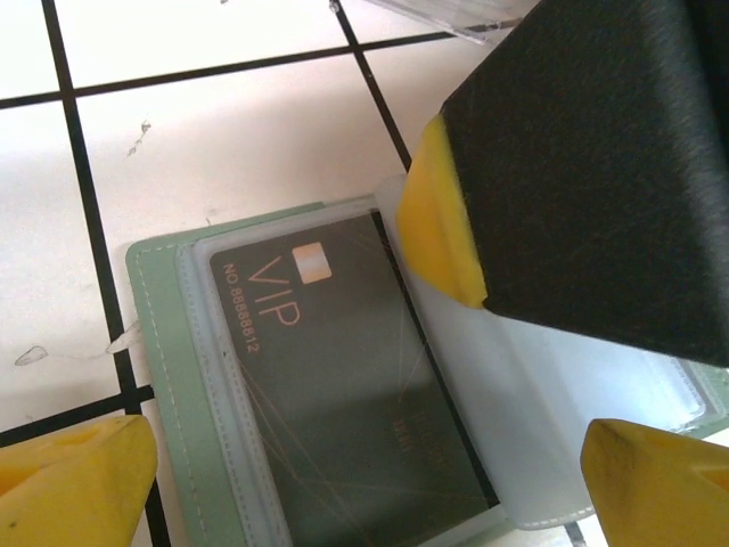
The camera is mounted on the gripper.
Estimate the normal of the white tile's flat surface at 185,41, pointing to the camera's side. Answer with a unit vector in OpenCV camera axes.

x=0.16, y=-0.35, z=-0.92

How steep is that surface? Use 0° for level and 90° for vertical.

3°

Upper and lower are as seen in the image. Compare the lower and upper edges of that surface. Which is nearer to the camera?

The lower edge

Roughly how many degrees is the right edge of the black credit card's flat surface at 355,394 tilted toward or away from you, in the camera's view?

10° away from me

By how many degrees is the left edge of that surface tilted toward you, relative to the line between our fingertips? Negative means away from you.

11

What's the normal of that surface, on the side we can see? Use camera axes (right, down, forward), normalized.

x=0.19, y=-0.33, z=-0.93

